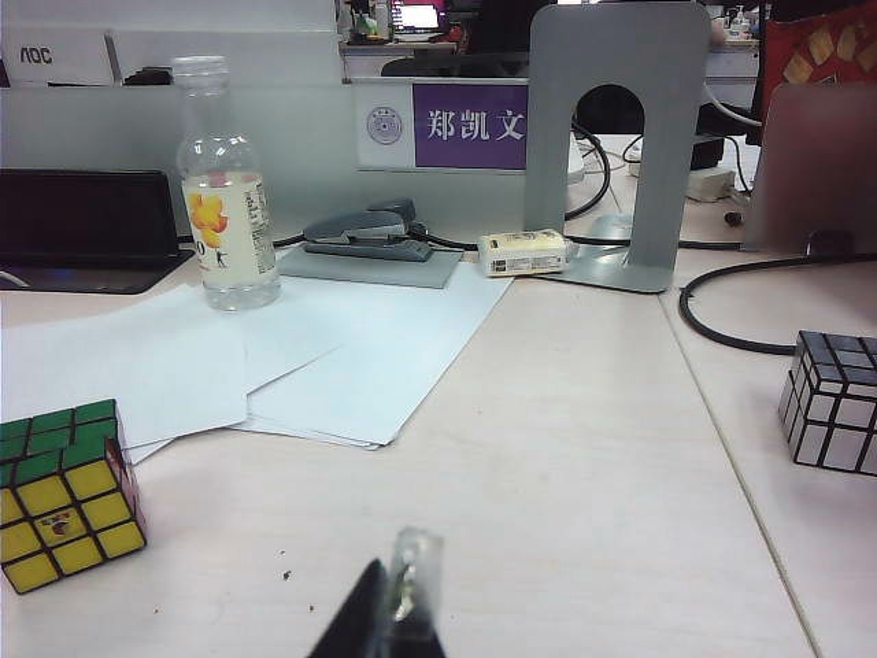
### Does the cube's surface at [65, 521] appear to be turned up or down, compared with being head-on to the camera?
Down

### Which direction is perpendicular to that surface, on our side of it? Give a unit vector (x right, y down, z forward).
(0.46, 0.41, -0.79)

